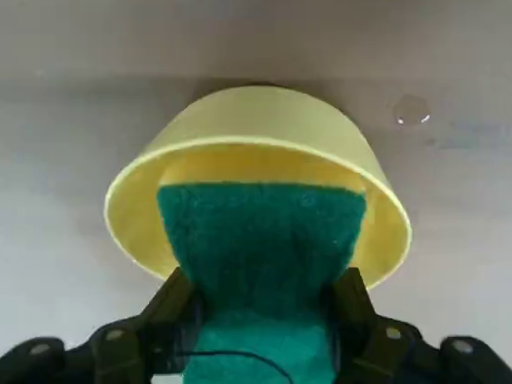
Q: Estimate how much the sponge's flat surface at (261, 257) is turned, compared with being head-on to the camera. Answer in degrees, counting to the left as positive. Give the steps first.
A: Normal (right, down, forward): x=-0.05, y=0.43, z=-0.90
Result: 2
